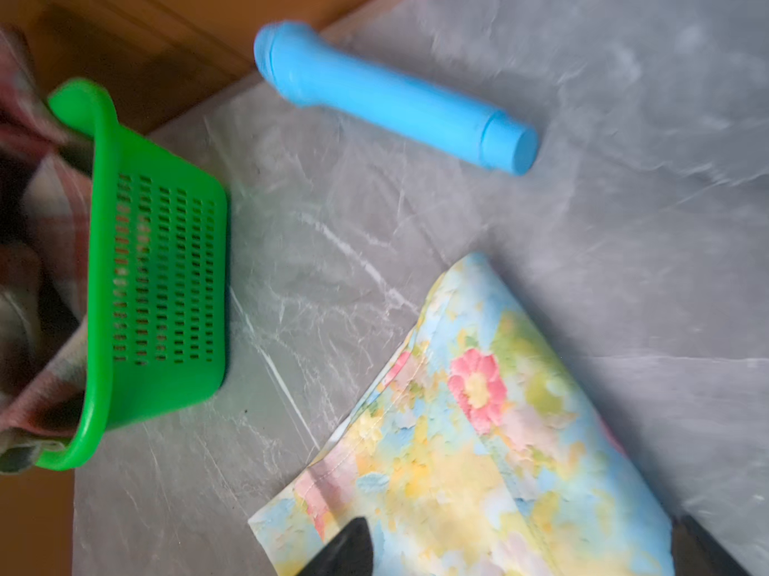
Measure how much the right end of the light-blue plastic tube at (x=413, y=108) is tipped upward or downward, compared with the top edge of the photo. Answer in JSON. {"direction": "down", "degrees": 21}
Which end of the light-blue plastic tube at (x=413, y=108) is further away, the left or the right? The left end
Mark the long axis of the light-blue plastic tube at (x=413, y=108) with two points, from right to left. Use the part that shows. (x=535, y=154) and (x=254, y=48)
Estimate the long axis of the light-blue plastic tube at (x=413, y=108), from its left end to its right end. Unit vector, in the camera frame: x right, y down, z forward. [0.66, 0.40, -0.64]
